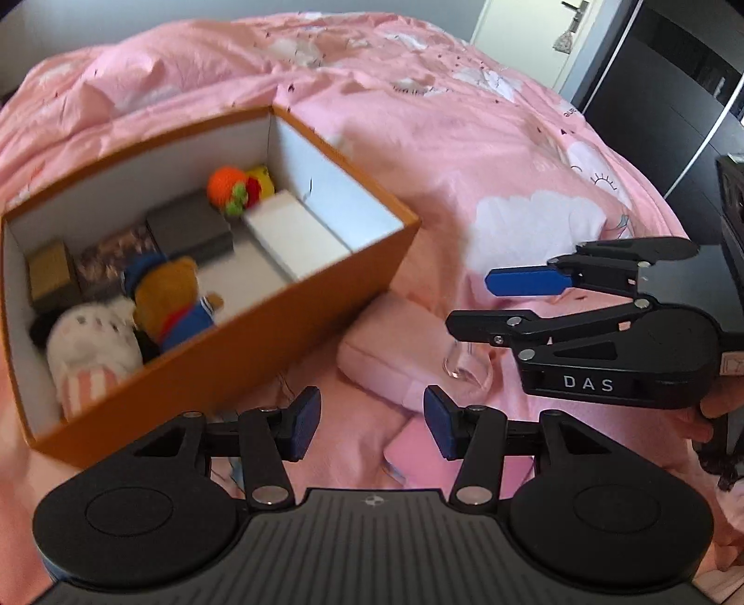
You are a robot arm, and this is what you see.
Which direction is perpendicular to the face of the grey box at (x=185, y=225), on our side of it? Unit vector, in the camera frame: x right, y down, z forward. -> [0.26, -0.54, -0.80]
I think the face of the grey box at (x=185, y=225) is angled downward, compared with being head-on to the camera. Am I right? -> nope
